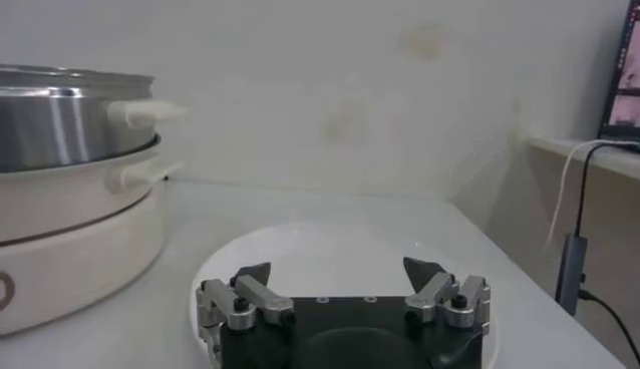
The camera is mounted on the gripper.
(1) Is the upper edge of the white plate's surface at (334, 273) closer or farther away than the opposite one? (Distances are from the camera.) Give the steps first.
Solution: Normal (right, down, forward): (0.08, -0.94, -0.33)
Result: Farther away.
